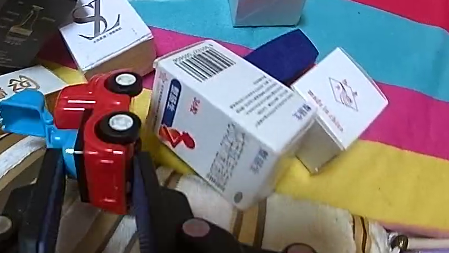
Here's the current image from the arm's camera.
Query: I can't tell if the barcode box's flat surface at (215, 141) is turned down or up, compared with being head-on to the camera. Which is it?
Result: Down.
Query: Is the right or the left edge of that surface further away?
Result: The left edge.
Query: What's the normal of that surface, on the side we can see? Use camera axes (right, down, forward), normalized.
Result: x=-0.59, y=0.41, z=-0.70
